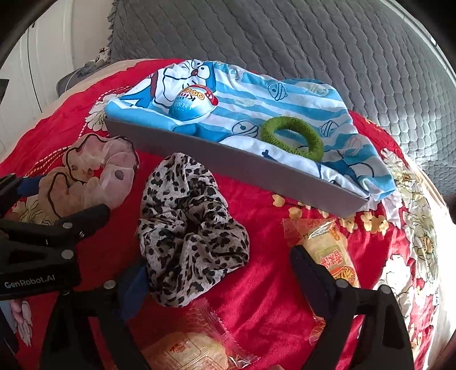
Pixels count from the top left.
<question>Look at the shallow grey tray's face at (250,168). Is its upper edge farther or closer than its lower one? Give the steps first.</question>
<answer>Normal (right, down, forward): x=-0.30, y=0.71, z=-0.64
Result: closer</answer>
